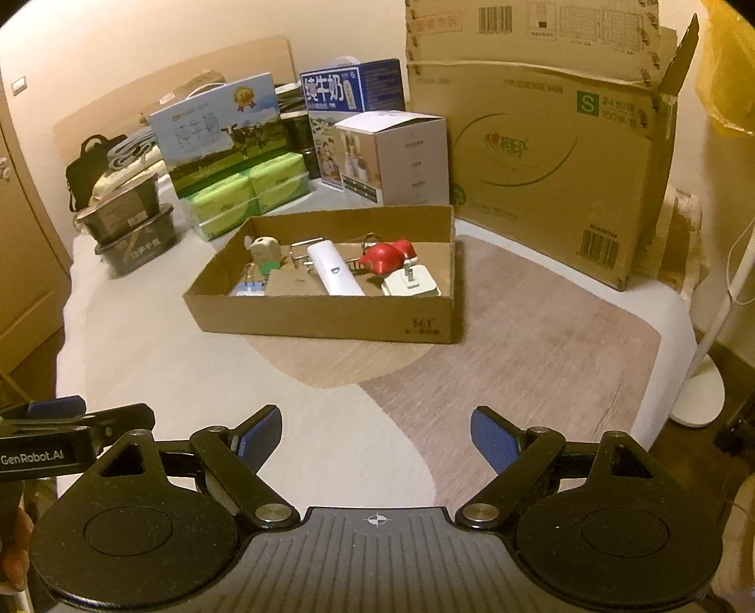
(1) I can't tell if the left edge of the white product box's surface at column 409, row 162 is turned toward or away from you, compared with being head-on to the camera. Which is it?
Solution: toward
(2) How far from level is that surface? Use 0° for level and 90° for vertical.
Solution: 89°
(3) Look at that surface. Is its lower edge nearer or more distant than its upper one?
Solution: more distant
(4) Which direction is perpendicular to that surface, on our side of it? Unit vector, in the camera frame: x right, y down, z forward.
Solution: (0.54, 0.49, -0.69)
